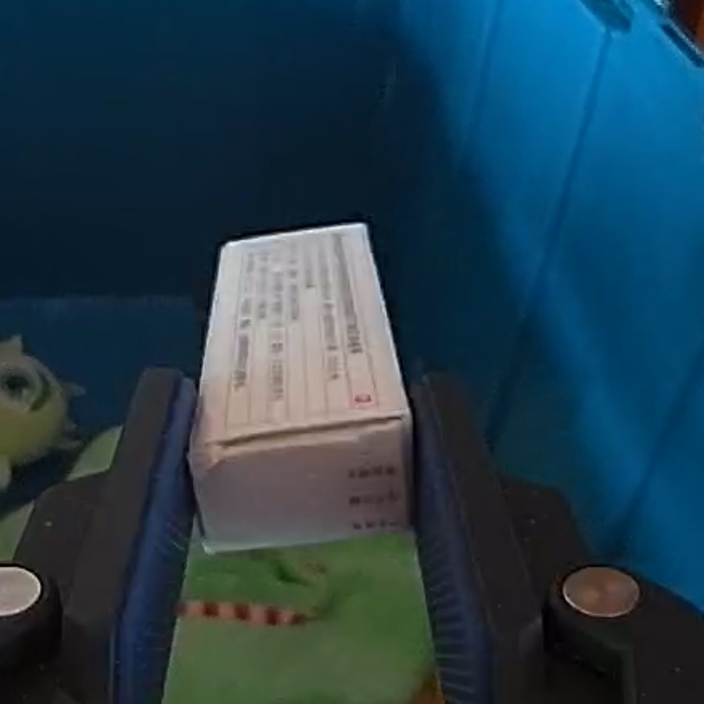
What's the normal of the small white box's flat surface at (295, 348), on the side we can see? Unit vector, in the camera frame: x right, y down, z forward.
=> [-0.13, -0.85, -0.51]
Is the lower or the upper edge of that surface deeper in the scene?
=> Upper.
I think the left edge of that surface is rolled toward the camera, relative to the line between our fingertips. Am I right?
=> Nope.
